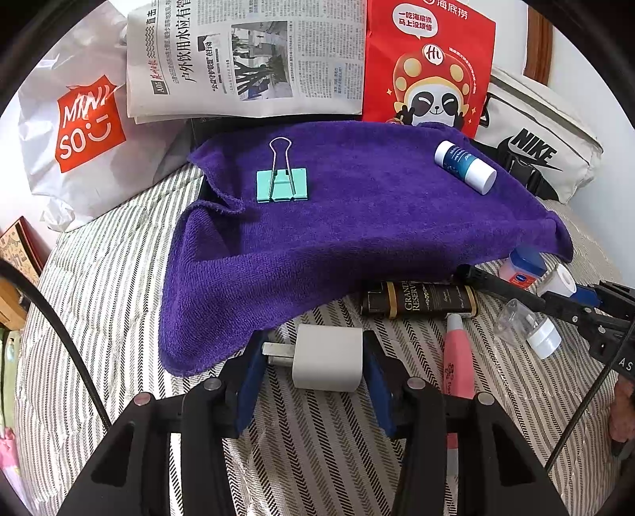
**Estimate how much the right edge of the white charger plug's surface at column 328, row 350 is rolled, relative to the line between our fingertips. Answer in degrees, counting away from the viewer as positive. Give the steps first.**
Normal (right, down, forward): [0.00, -0.62, -0.79]
Line between the fingertips: [1.00, 0.01, 0.03]
Result: -1

